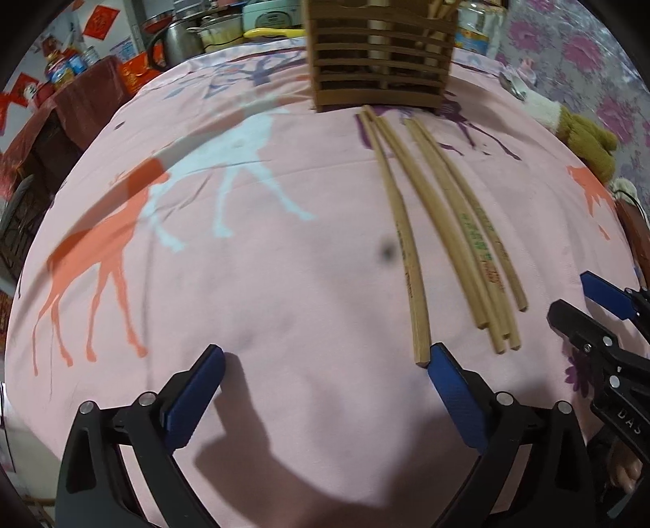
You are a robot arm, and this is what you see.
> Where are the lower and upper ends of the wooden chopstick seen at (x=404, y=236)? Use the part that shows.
(x=428, y=366) and (x=365, y=111)
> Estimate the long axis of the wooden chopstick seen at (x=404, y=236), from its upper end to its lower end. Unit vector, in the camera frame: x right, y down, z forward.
[0.04, 0.87, -0.48]
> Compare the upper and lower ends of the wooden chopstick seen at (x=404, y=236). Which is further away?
upper
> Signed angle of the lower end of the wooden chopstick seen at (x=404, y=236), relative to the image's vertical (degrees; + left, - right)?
-14
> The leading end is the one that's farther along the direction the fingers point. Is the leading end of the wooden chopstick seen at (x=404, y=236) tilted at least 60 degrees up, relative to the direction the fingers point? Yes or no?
no
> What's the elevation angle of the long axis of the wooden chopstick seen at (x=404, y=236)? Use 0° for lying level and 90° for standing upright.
1 degree
